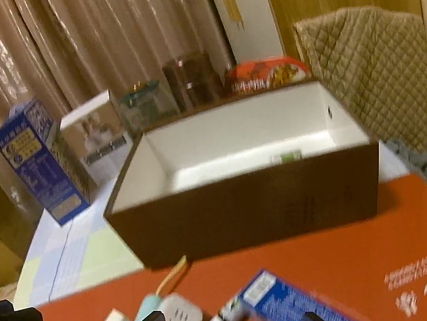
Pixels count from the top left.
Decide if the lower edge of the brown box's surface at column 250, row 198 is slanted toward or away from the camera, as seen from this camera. away from the camera
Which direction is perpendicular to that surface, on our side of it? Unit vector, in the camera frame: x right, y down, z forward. x=-0.01, y=0.54, z=-0.84
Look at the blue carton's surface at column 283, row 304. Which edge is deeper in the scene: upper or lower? the upper edge
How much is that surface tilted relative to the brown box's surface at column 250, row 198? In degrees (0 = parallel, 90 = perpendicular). 88 degrees
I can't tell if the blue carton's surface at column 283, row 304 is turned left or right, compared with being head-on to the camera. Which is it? left
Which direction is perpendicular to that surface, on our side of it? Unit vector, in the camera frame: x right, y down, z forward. x=-0.37, y=-0.80, z=-0.47
